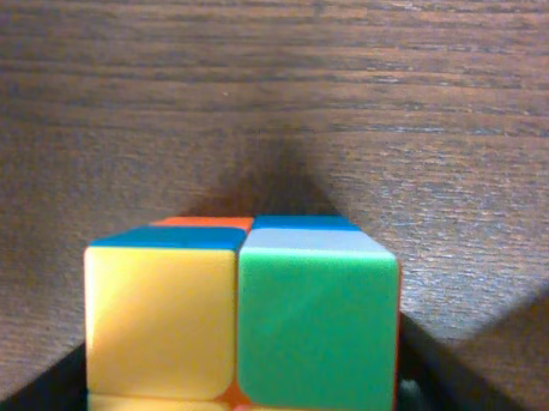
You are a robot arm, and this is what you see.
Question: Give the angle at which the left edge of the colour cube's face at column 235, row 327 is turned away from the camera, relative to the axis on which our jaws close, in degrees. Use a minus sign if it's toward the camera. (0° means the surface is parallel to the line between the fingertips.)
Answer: 3

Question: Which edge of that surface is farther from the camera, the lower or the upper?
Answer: Lower

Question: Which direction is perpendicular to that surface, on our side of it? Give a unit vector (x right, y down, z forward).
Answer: [0.00, 0.08, -1.00]

